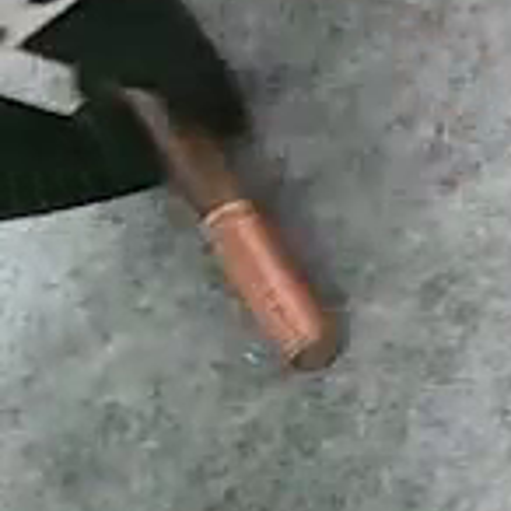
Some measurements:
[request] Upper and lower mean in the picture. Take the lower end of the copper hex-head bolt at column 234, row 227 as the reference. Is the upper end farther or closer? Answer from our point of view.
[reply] farther
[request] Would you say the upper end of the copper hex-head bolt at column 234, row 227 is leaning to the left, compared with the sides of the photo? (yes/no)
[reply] yes
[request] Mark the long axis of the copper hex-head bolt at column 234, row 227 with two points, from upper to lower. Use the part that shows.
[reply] column 141, row 82 and column 323, row 366
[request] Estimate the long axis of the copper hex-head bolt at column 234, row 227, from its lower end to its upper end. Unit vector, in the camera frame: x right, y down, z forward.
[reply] [-0.44, -0.78, 0.45]
